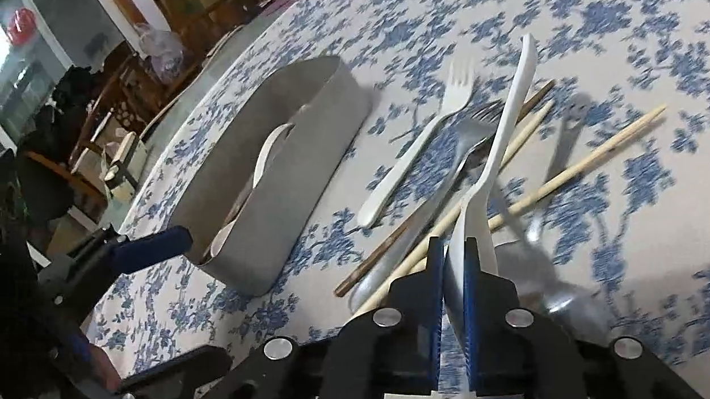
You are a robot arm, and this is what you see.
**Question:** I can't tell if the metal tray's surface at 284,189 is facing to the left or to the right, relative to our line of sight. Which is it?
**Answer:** Right.

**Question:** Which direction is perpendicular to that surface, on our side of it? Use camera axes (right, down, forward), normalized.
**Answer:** x=0.72, y=0.12, z=-0.68

